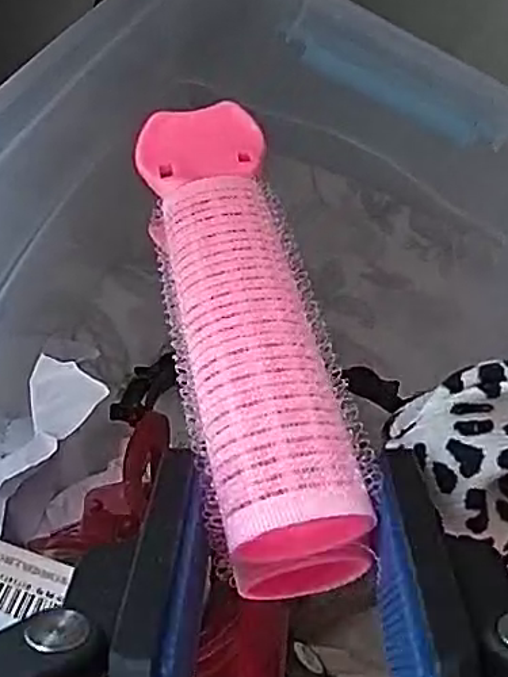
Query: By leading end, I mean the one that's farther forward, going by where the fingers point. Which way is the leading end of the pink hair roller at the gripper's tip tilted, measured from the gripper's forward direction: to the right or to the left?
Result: to the left
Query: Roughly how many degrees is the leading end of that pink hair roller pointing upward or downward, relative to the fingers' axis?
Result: 34° upward
